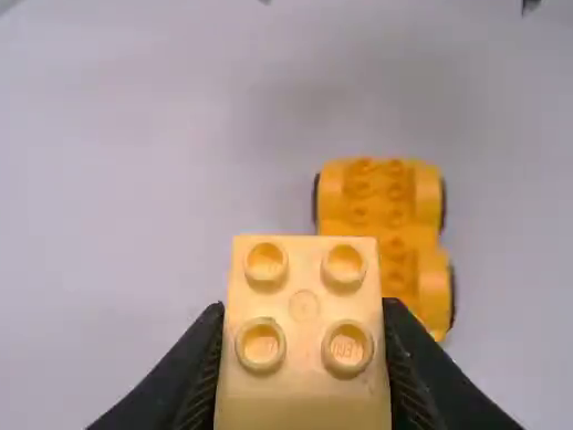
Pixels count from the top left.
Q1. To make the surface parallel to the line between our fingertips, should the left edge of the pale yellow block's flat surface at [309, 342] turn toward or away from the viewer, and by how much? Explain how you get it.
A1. Normal (right, down, forward): (-0.02, -0.45, -0.89)
Line between the fingertips: (1.00, 0.00, -0.04)
Result: turn it 1 degree away from the viewer

